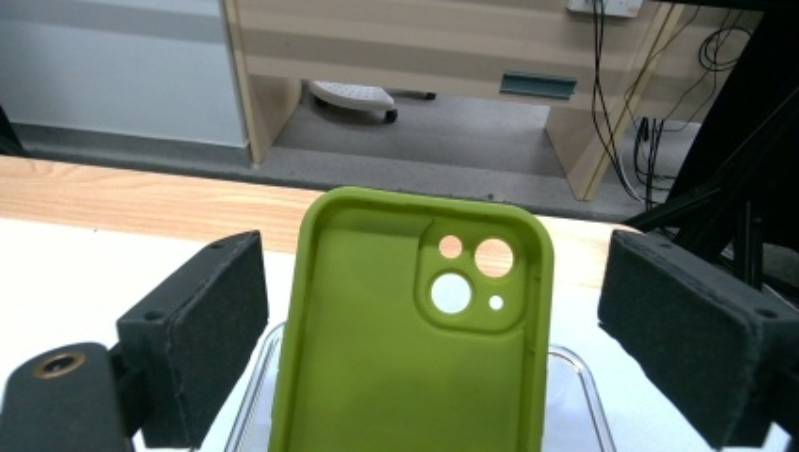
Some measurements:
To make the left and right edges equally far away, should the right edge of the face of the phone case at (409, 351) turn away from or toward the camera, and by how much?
Turn it toward the camera by 5 degrees.
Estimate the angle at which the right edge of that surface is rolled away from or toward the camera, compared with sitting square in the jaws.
Away by 3 degrees.
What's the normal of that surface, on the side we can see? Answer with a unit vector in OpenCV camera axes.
[0.06, -0.17, -0.98]
